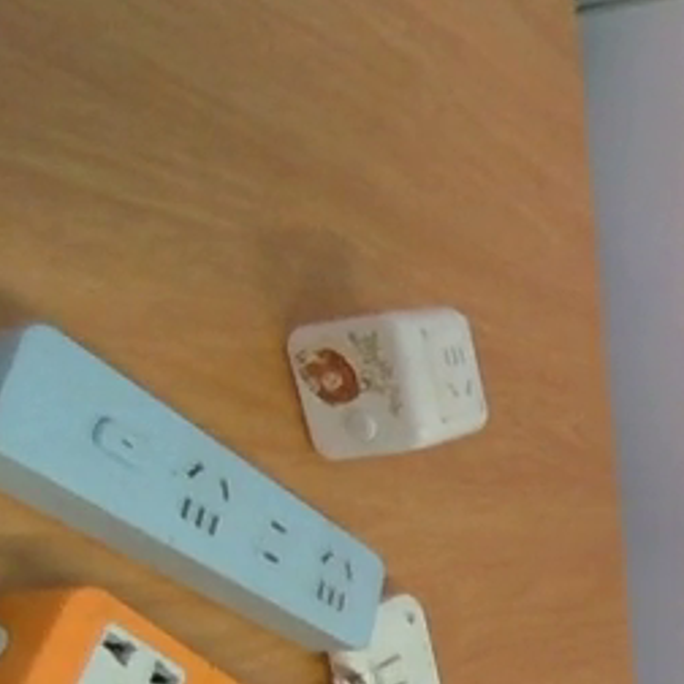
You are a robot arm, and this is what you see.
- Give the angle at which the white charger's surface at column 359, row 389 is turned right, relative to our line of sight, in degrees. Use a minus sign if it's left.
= -33
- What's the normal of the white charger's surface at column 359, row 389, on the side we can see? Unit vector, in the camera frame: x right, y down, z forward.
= [-0.55, 0.08, -0.83]
